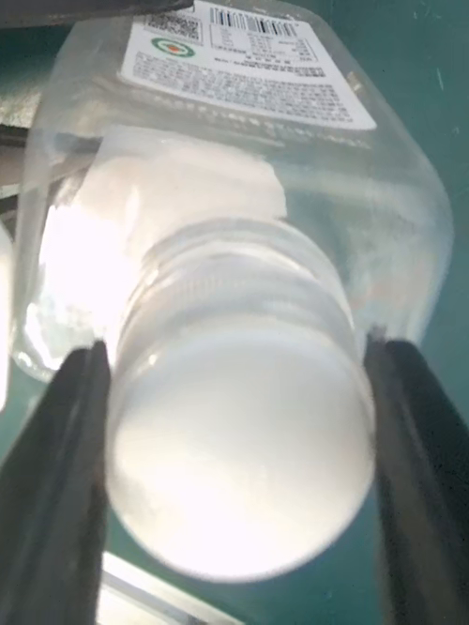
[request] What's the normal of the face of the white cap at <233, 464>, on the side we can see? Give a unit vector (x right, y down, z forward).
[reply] (0.05, 0.50, -0.87)
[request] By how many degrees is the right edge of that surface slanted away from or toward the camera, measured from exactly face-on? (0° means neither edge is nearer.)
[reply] Away from the camera by 4 degrees.
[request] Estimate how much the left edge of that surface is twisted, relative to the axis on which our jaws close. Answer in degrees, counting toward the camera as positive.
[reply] 2
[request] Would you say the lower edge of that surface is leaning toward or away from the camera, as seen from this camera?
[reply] Away from the camera.
